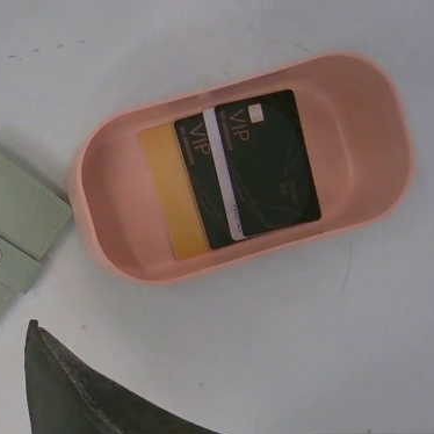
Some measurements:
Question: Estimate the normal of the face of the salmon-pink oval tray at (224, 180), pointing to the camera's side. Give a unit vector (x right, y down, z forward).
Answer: (0.44, -0.10, -0.89)

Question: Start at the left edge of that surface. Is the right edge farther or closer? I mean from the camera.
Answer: farther

